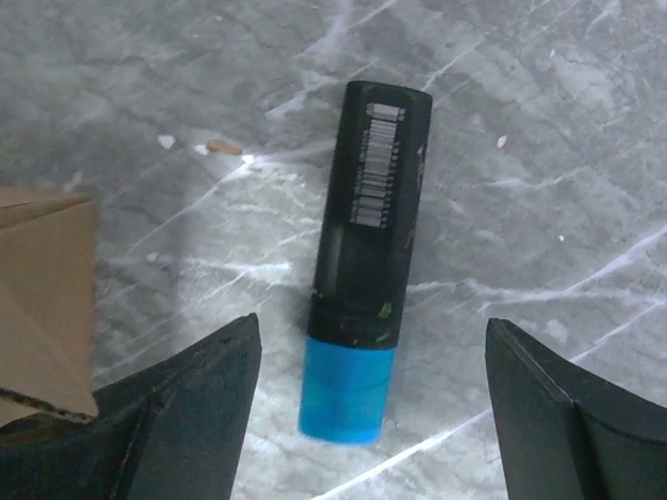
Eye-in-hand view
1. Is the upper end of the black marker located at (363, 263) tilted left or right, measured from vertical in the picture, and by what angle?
7° right
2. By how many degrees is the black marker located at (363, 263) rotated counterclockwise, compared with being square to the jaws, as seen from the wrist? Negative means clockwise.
-10
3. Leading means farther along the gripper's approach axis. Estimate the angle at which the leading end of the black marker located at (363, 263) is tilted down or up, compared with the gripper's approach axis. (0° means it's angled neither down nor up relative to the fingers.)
51° up
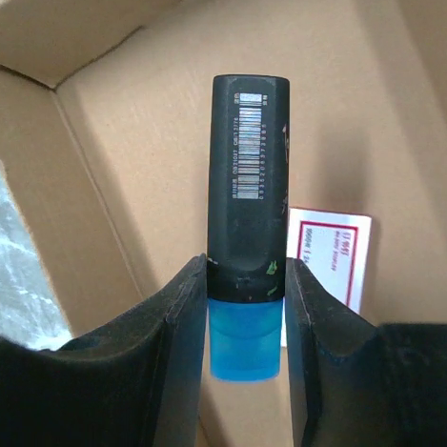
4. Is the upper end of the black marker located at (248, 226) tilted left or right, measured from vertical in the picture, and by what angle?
1° right
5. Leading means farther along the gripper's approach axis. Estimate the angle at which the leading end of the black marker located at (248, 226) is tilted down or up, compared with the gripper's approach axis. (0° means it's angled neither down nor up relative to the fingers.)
45° up
